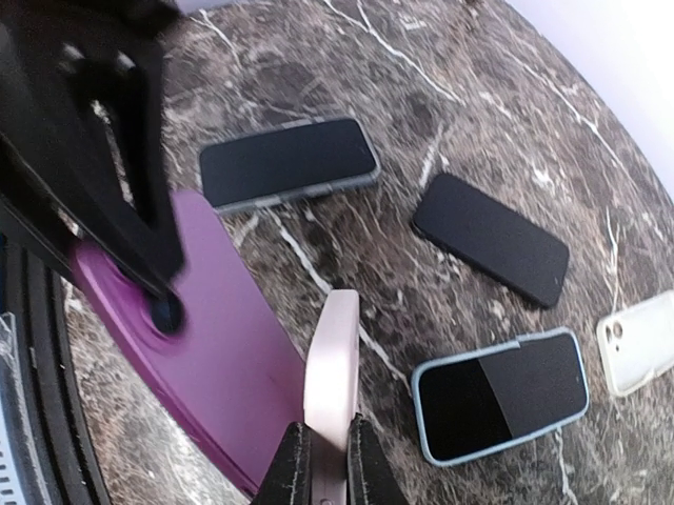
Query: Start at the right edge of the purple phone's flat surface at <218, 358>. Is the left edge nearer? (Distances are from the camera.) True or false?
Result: true
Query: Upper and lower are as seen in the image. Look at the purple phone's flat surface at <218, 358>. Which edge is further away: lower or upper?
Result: the upper edge
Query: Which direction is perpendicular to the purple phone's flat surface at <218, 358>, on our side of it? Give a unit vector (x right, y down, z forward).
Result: x=0.86, y=-0.37, z=-0.37
